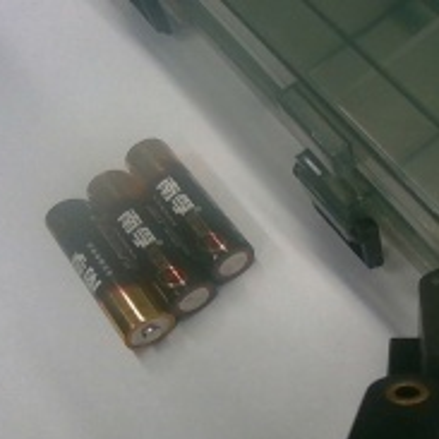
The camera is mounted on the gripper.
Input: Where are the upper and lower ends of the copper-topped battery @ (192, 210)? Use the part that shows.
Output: (137, 143) and (242, 271)
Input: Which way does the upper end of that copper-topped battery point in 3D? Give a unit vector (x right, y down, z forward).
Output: (-0.51, -0.65, 0.56)
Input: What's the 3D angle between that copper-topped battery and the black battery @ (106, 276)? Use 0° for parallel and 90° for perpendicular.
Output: 2 deg
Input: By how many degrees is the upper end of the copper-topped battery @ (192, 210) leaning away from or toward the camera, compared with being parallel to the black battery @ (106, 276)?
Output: 0 deg
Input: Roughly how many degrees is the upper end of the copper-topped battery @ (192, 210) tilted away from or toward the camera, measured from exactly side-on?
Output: away by 37 deg
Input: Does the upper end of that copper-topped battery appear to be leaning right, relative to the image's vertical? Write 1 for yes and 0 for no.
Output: 0
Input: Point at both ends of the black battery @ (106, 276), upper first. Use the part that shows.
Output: (53, 206) and (156, 340)
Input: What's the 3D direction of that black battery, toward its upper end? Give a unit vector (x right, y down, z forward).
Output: (-0.53, -0.63, 0.56)
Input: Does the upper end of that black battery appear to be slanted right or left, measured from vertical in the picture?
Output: left
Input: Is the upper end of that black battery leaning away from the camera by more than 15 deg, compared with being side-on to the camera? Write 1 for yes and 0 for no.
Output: 1
